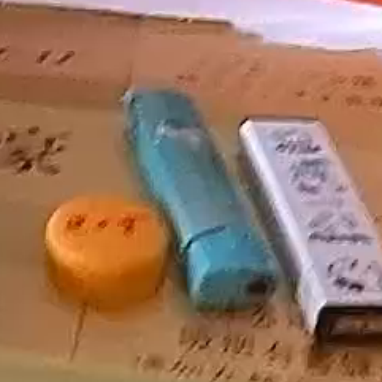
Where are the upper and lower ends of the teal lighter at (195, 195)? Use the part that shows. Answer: (139, 85) and (247, 308)
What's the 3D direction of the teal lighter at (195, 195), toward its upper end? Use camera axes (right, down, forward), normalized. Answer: [-0.28, -0.60, 0.75]
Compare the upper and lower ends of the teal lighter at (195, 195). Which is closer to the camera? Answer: the lower end
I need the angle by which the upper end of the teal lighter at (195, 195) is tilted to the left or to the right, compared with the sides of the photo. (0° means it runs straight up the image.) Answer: 26° to the left
